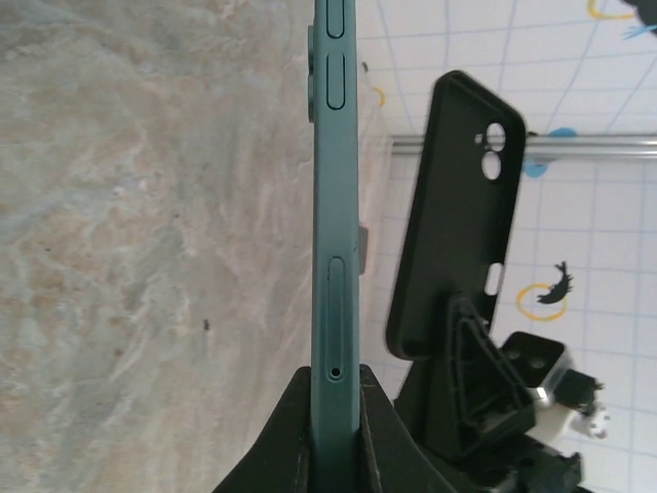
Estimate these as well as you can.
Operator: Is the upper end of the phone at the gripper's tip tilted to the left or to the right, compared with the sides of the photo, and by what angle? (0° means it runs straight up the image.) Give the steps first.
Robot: Ends: upper [336, 0]; lower [334, 492]
Result: 0 degrees
